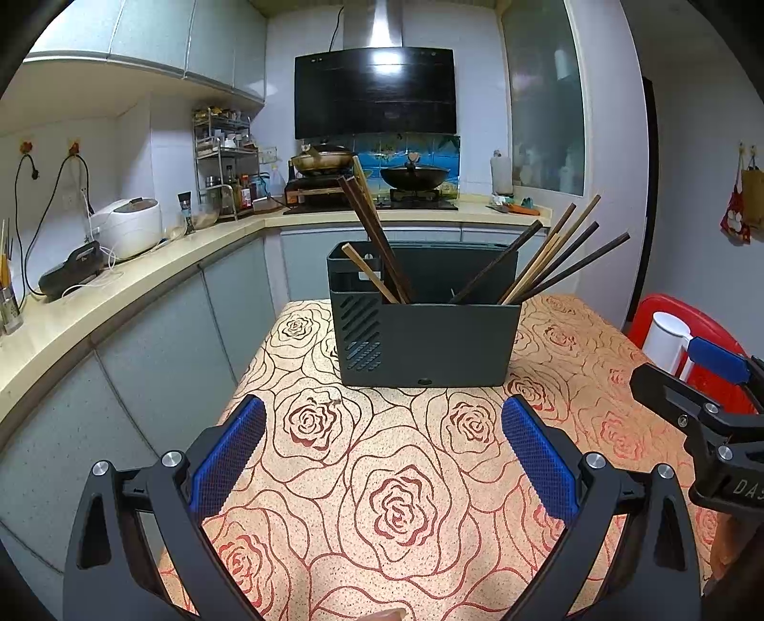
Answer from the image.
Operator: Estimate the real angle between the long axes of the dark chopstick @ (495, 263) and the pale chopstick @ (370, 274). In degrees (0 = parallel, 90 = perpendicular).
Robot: 67 degrees
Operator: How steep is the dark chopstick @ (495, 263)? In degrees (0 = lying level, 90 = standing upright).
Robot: 50 degrees
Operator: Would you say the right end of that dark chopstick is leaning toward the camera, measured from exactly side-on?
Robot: yes
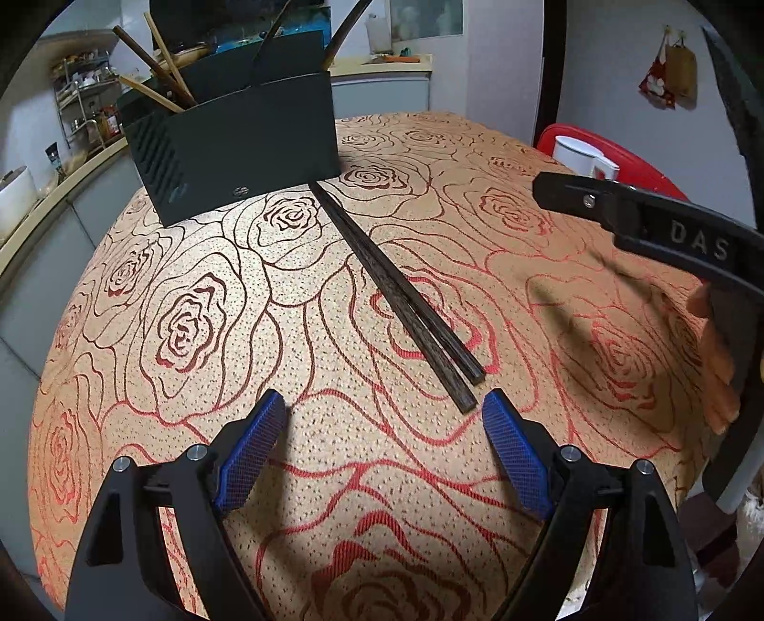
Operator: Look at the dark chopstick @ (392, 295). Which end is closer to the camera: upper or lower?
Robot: lower
